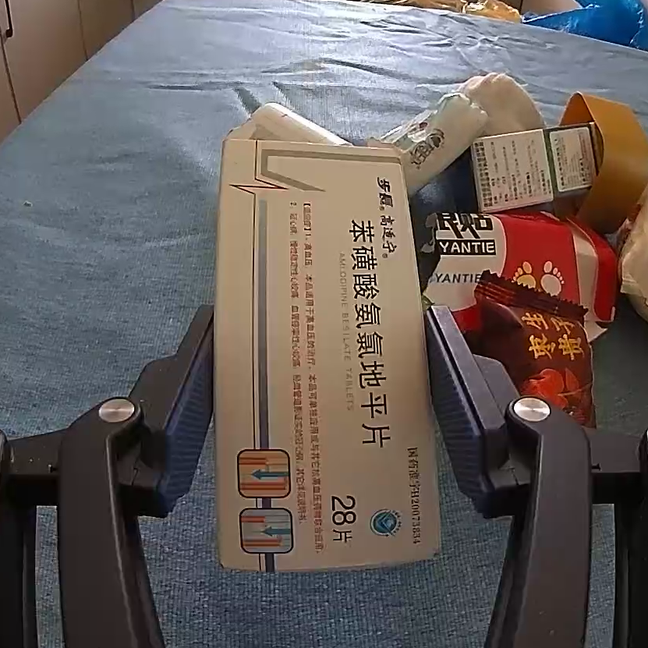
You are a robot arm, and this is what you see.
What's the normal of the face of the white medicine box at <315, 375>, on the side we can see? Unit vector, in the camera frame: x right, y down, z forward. [0.16, -0.22, -0.96]
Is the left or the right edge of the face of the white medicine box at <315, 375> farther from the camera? The right edge.
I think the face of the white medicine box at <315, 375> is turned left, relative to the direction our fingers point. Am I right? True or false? False.
